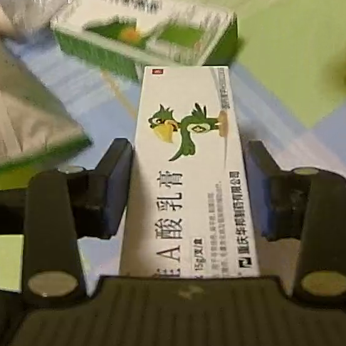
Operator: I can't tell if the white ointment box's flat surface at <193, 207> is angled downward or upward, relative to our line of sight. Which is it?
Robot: up
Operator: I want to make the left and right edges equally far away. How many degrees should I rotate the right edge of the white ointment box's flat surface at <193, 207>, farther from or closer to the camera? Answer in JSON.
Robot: {"turn": "farther", "degrees": 2}
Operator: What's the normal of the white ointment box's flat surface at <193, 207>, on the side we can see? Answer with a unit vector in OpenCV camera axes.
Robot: x=-0.06, y=-0.63, z=-0.77
